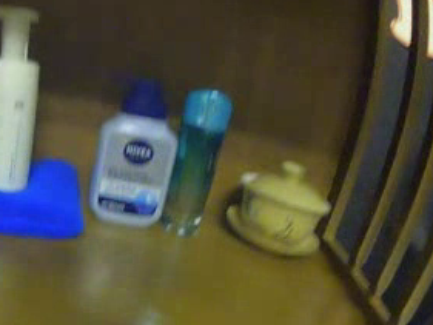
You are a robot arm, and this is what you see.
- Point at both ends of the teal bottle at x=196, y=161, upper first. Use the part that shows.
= x=209, y=87 and x=178, y=236
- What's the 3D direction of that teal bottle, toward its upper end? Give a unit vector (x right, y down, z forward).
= [0.23, -0.94, -0.27]
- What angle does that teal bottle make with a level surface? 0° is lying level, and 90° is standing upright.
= 87°.
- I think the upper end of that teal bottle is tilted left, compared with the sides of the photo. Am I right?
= Nope.
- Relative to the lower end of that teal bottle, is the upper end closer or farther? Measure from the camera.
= Closer.
